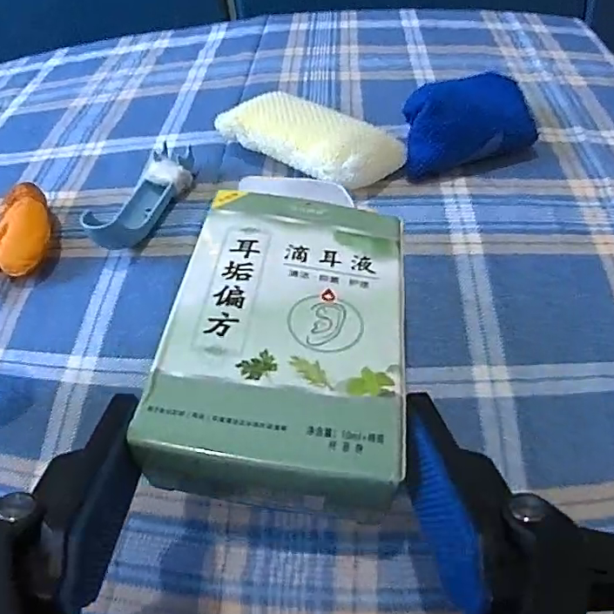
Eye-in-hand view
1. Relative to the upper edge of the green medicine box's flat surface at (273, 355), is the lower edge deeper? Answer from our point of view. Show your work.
Normal (right, down, forward): x=0.04, y=-0.64, z=-0.77
Result: no
